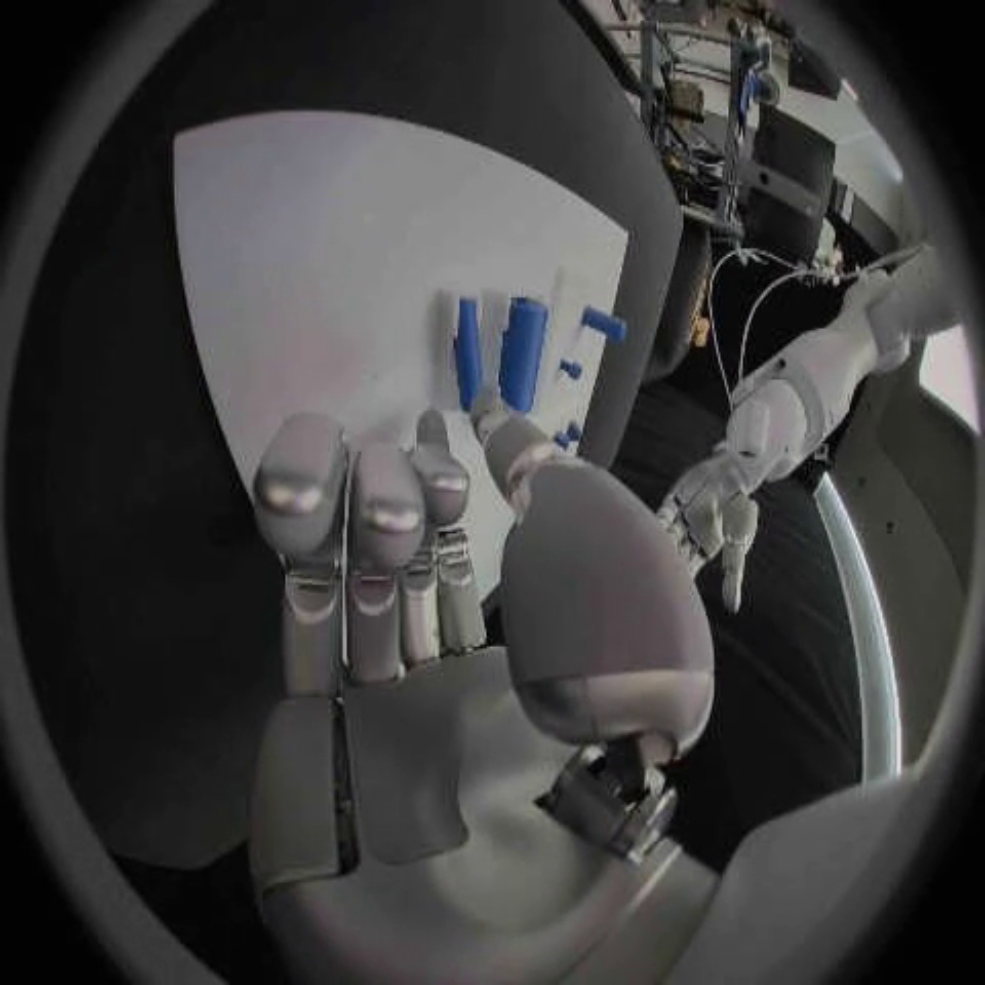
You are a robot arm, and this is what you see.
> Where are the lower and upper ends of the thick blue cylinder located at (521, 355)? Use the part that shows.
(515, 410) and (527, 299)
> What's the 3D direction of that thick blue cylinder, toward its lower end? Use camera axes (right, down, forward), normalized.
x=-0.07, y=0.70, z=0.71
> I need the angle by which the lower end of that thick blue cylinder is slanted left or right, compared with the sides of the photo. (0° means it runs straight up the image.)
6 degrees left
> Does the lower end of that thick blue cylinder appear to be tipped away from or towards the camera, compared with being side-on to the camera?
away from the camera
